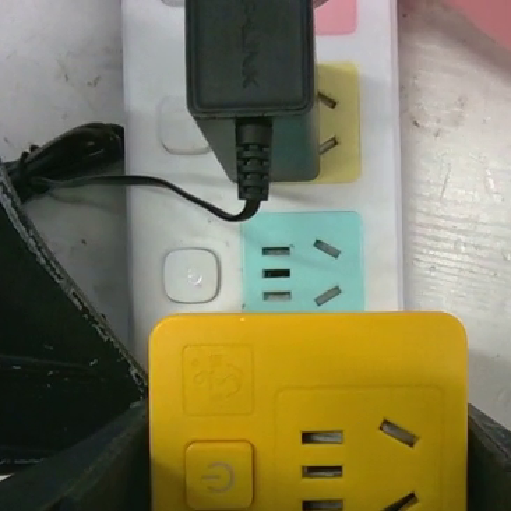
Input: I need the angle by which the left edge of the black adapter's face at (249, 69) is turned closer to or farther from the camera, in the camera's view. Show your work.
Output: Normal (right, down, forward): [-0.08, -0.17, -0.98]
Result: farther from the camera by 5°
